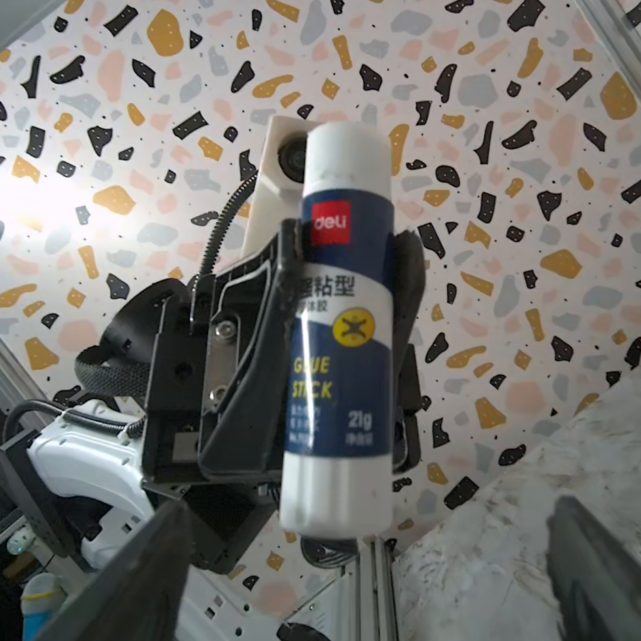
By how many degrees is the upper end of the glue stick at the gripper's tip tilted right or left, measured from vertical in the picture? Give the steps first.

Ends: upper [353, 121]; lower [331, 538]
Result: Right by 3 degrees.

